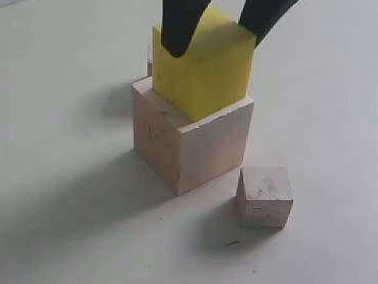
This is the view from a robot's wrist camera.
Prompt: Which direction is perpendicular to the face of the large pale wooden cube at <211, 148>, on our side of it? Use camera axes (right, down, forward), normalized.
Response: (0.59, 0.57, -0.57)

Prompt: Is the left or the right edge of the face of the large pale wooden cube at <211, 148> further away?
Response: Right

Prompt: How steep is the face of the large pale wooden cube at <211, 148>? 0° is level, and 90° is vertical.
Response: 90 deg

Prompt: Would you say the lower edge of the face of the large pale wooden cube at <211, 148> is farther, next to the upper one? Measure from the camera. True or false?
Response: True

